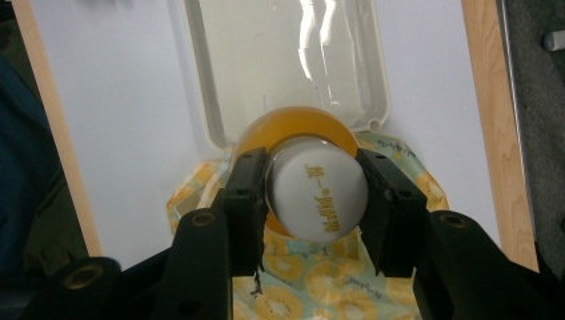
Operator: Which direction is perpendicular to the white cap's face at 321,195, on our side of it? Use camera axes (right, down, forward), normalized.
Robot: [0.07, 0.06, -1.00]
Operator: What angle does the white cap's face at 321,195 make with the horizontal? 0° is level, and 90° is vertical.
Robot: 5°
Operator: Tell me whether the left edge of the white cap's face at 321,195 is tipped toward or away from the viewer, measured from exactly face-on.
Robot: toward
